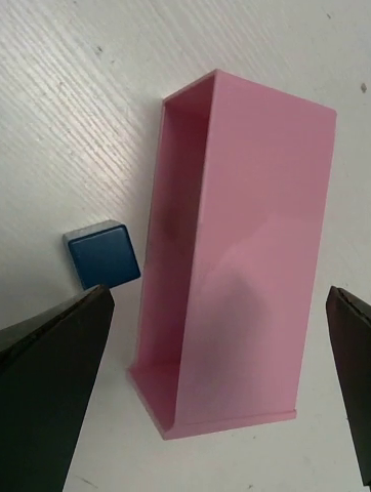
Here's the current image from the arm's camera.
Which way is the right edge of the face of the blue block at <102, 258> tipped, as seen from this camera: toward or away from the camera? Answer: away
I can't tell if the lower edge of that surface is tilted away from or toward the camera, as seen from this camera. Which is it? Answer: away
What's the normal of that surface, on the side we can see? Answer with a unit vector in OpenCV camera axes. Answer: [0.34, 0.12, -0.93]
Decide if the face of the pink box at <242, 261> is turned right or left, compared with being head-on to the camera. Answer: right
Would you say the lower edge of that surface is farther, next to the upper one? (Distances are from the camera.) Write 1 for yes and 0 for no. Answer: 1
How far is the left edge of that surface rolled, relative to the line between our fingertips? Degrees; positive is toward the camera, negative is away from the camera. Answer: 29
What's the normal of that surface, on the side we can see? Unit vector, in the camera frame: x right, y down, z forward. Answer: [0.37, 0.13, -0.92]
